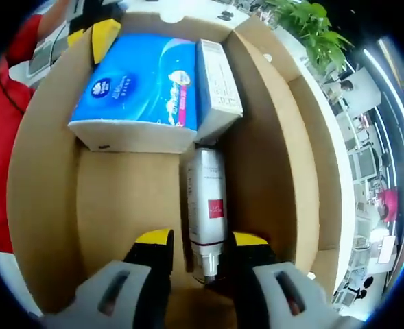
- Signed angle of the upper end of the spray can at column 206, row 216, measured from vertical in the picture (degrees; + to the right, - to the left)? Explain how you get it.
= Ends: upper column 205, row 148; lower column 206, row 283
Result: -1
